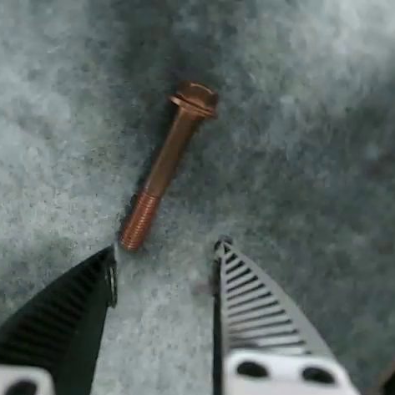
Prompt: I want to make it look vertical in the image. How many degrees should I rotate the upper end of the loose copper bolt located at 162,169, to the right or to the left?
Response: Turn it 25° left.

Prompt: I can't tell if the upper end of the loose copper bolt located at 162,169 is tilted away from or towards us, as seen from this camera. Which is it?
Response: Towards.

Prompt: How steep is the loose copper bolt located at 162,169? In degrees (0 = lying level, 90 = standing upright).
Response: 3°.

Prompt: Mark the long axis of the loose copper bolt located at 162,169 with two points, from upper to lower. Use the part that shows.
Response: 202,85 and 125,249

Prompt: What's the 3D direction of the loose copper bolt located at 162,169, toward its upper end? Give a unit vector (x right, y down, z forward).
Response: x=0.44, y=-0.85, z=-0.29

